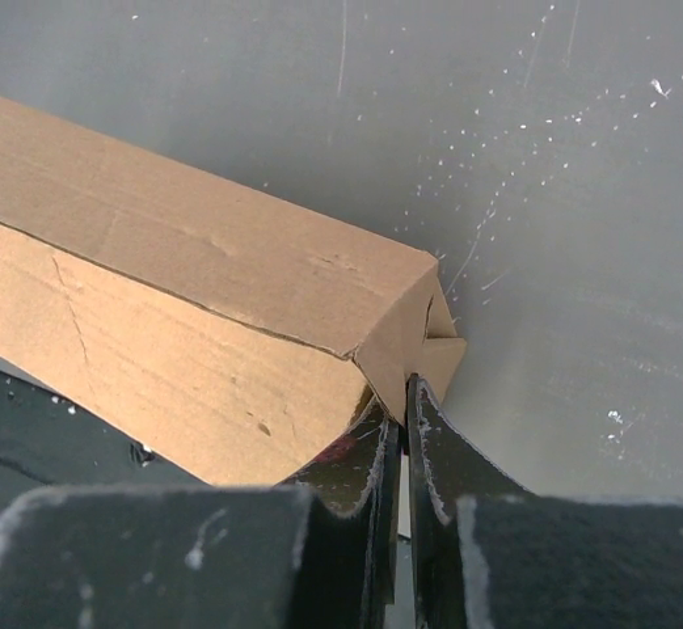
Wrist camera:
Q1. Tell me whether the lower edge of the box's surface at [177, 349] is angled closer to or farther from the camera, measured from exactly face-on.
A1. Farther.

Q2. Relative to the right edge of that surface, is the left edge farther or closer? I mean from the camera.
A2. Farther.

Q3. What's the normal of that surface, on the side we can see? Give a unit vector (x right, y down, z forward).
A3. x=-0.46, y=0.16, z=-0.87

